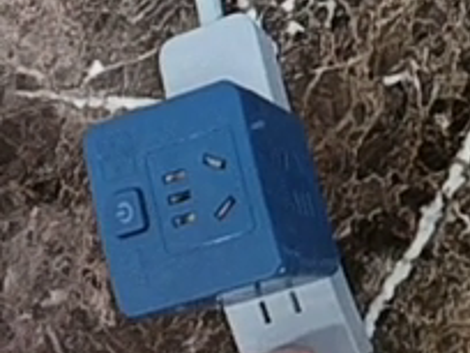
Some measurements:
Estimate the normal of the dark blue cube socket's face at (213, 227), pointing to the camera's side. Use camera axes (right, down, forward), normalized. (-0.41, -0.10, -0.91)
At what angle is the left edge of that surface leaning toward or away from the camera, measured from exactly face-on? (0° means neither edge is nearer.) Away by 26°.
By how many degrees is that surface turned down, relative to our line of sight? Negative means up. -3
